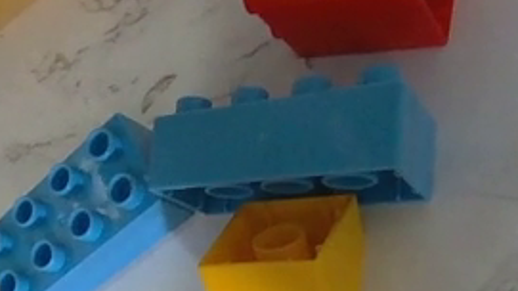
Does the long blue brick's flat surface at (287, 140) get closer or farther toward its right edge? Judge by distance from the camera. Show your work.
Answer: Normal (right, down, forward): x=-0.41, y=-0.29, z=-0.86
Result: closer
